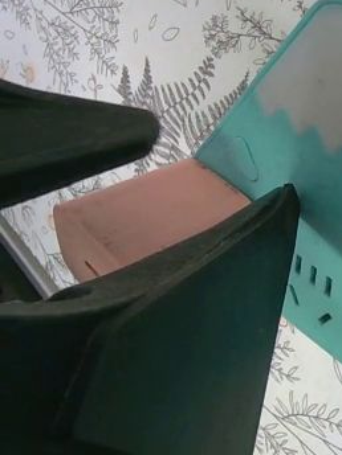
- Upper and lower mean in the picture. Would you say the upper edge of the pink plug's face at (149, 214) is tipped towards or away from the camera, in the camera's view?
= Away from the camera
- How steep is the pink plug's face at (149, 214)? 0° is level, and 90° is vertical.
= 79°
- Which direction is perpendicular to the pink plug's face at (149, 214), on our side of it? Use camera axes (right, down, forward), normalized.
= x=-0.04, y=-0.74, z=-0.68
